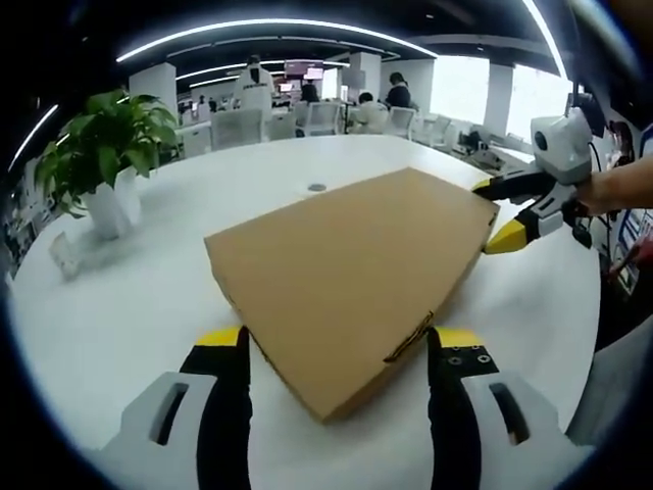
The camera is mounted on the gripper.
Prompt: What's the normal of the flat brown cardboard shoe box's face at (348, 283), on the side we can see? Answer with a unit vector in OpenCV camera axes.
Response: x=0.02, y=-0.77, z=-0.64

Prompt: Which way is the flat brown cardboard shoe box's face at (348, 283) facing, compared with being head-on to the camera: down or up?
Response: Up.

